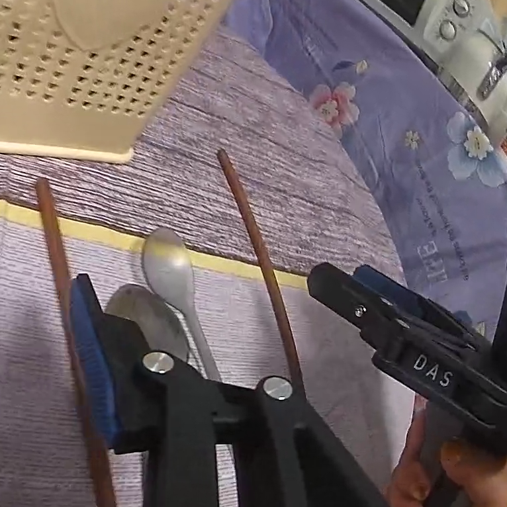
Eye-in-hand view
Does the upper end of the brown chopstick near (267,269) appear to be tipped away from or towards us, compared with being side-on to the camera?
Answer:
Away.
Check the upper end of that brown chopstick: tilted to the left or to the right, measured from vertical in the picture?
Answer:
Left.
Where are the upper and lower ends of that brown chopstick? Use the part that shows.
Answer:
(219,149) and (299,393)
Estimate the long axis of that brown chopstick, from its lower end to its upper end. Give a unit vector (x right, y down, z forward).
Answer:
(-0.32, -0.83, 0.46)
